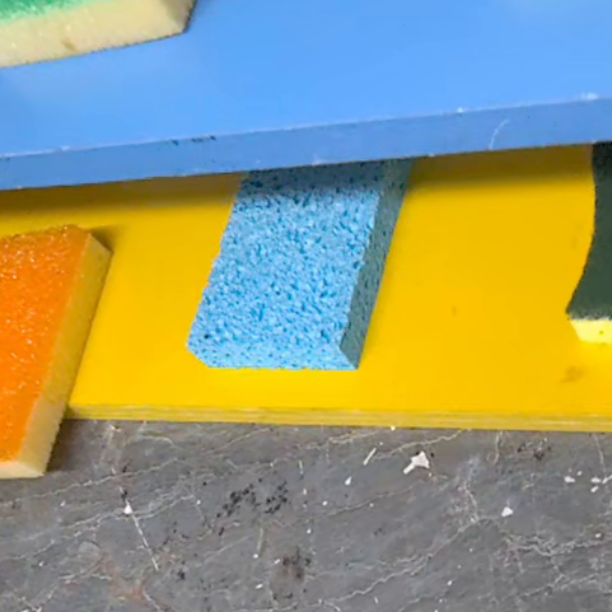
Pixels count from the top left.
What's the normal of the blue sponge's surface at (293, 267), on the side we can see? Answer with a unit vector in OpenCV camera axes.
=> [-0.48, -0.57, -0.67]
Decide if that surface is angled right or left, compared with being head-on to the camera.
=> Left.
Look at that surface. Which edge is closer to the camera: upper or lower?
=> Lower.
